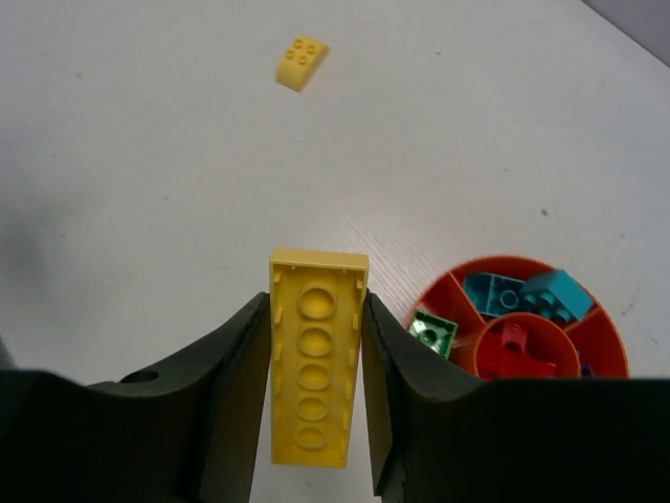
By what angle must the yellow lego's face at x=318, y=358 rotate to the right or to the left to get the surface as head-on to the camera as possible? Turn it right by 4°.
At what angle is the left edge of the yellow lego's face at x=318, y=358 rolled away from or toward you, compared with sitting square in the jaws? Away by 1°.
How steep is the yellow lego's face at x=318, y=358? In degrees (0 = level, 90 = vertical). 40°.
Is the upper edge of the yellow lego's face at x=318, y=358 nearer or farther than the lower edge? Nearer.
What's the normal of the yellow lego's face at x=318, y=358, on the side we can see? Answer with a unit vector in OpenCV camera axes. x=-0.02, y=0.40, z=-0.92
